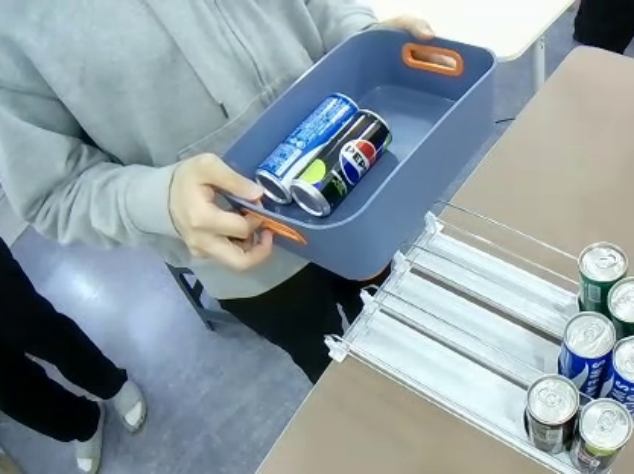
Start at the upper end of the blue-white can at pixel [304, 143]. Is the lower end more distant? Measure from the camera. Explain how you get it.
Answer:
Ends: lower [260, 189]; upper [350, 98]
Axis, upper to lower (right, down, forward): (-0.61, 0.73, -0.31)
Result: no
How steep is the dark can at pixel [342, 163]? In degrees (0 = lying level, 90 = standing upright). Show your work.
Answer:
Ends: upper [383, 120]; lower [301, 207]
Axis, lower to upper (right, down, forward): (0.60, -0.72, 0.35)
Up: (-0.33, -0.59, -0.73)
Result: 2°
